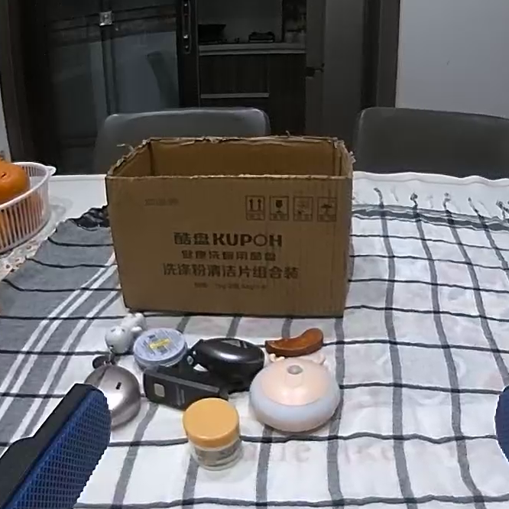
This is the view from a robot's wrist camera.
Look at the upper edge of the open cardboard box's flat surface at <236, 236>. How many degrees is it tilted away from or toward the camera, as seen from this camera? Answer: 28° toward the camera
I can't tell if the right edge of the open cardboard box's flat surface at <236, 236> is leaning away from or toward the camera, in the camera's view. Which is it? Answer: Toward the camera
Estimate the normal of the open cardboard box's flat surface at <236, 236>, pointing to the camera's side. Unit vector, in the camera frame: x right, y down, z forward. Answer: (-0.13, 0.49, -0.86)
